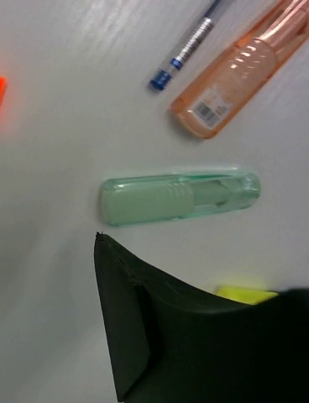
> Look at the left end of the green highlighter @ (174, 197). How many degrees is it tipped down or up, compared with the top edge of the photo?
7 degrees down
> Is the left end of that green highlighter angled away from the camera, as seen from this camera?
No
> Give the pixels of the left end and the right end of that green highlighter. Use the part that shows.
(101, 206) and (260, 187)
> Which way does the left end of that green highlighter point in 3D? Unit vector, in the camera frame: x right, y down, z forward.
[-0.97, 0.12, -0.22]
